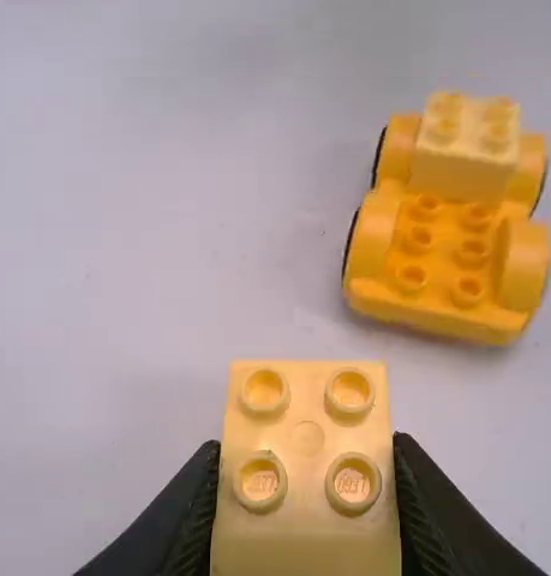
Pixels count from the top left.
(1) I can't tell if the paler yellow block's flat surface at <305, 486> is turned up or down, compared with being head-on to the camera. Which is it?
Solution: up
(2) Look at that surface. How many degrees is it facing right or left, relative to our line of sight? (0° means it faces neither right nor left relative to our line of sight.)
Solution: 0°
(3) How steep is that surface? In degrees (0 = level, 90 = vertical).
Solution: 6°
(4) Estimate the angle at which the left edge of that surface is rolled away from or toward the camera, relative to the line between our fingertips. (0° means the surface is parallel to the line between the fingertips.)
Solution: 0°
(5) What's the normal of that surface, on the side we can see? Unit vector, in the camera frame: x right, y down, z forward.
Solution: (-0.06, -0.52, -0.85)
